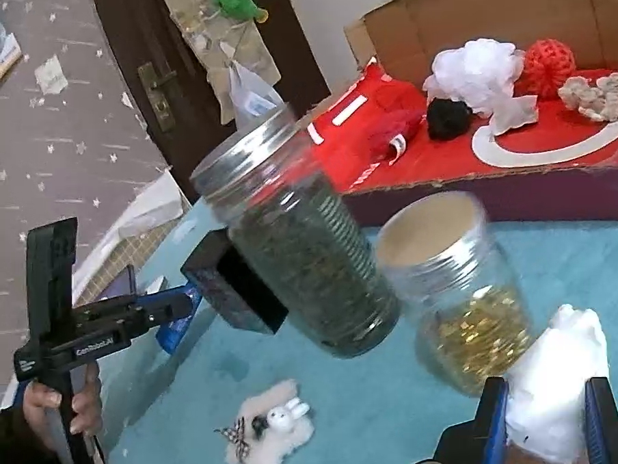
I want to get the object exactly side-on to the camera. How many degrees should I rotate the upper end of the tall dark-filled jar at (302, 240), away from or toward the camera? turn it away from the camera by 25 degrees
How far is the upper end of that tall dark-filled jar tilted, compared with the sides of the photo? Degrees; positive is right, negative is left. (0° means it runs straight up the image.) -33
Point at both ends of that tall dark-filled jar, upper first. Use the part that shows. (238, 131) and (377, 344)
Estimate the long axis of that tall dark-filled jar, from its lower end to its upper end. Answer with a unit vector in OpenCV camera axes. (-0.52, -0.77, -0.37)
